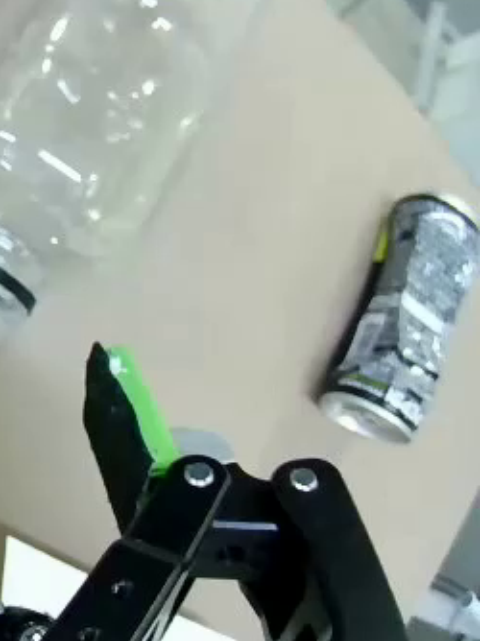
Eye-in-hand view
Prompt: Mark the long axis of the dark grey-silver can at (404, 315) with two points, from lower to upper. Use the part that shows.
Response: (355, 433) and (444, 194)

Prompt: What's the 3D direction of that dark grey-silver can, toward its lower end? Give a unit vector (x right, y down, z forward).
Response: [-0.44, 0.86, -0.27]

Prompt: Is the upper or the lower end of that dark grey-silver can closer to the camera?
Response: Lower.

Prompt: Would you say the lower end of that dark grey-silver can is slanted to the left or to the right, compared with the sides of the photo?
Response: Left.

